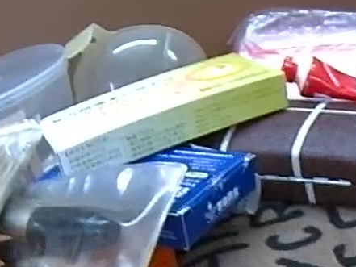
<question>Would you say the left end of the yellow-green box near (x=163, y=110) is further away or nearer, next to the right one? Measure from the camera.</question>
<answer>nearer</answer>
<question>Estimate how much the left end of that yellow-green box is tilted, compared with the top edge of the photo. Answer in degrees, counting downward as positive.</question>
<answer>19</answer>
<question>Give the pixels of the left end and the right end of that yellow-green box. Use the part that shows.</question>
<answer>(x=47, y=156) and (x=284, y=73)</answer>
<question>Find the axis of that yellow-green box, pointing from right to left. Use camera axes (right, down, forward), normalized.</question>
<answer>[-0.91, 0.30, -0.27]</answer>
